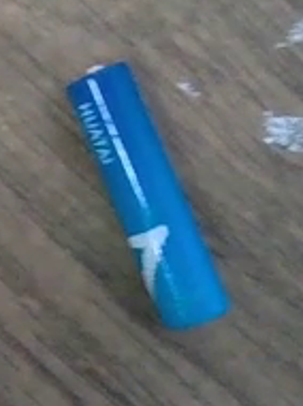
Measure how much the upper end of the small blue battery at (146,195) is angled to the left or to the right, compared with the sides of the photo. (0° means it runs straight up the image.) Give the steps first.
Ends: upper (92,70); lower (202,324)
Result: left by 23 deg
